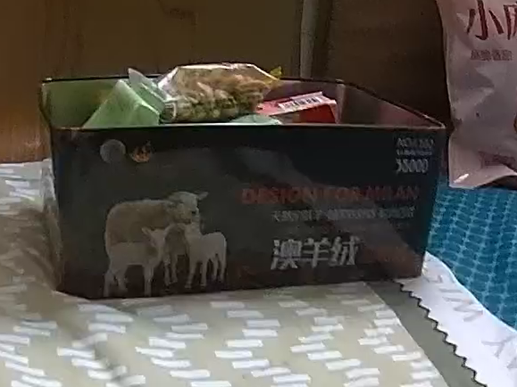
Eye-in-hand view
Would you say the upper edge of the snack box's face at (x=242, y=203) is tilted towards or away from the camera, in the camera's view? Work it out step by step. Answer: Normal (right, down, forward): x=0.36, y=0.35, z=-0.86
Result: Towards the camera
